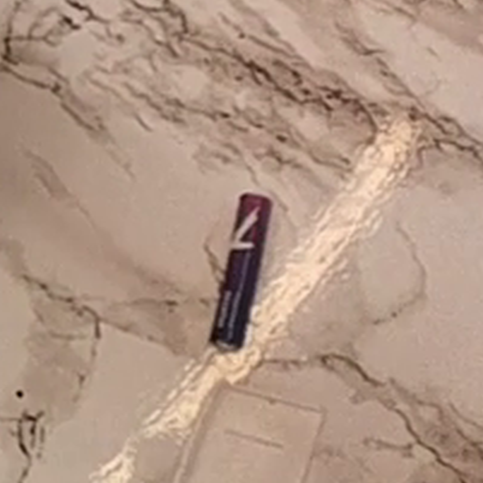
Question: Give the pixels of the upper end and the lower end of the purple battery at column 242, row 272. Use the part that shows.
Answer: column 257, row 194 and column 224, row 349

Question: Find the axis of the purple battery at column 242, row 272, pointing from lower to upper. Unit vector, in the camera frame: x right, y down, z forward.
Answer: (0.19, -0.95, 0.23)

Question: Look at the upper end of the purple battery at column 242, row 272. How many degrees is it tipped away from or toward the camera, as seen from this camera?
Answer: 12° away from the camera

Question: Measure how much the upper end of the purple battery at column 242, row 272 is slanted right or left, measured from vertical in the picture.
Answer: 12° right

